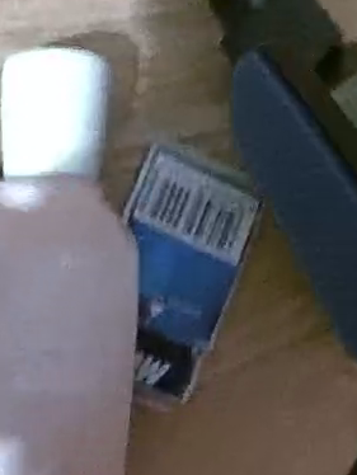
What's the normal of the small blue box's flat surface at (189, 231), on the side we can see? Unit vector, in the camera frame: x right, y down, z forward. (0.41, -0.25, -0.88)
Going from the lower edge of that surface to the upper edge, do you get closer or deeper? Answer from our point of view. deeper
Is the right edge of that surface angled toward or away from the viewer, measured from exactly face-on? away
